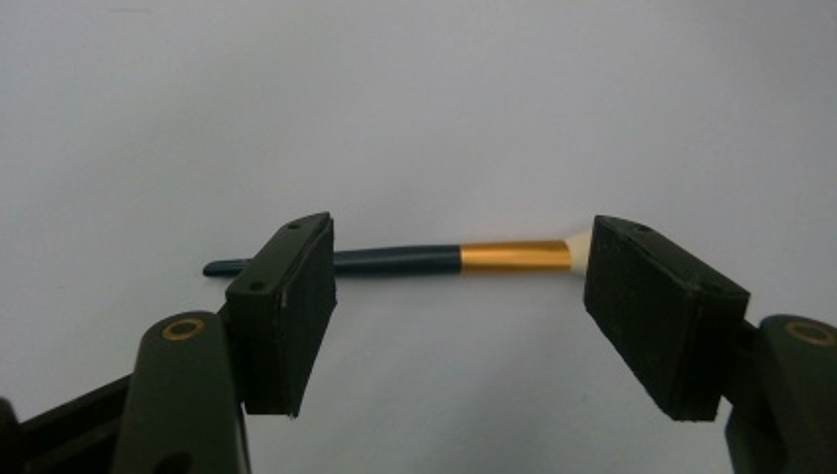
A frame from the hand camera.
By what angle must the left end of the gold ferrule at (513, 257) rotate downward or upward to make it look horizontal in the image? Turn it 2 deg up
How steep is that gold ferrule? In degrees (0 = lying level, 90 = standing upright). 1 deg
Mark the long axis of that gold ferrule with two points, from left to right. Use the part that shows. (460, 259) and (569, 255)
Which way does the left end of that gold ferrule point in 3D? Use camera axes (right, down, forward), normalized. (-1.00, 0.04, -0.03)
